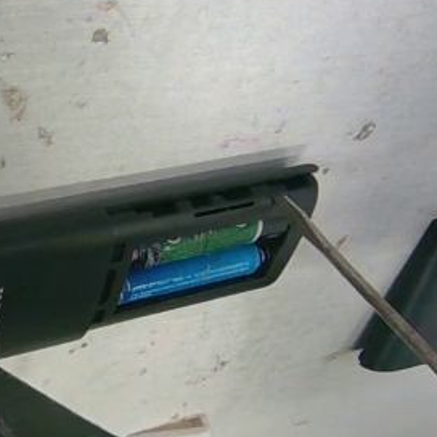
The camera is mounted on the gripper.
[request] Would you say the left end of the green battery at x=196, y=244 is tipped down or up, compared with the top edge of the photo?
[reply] Down.
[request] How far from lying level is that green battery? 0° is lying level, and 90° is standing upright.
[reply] 2 degrees.
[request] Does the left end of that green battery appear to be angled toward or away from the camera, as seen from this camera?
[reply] Toward the camera.
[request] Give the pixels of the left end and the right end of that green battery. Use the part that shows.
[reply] x=132, y=259 and x=264, y=229
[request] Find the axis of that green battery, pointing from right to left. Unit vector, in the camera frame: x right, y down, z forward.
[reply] [-0.71, 0.17, -0.68]
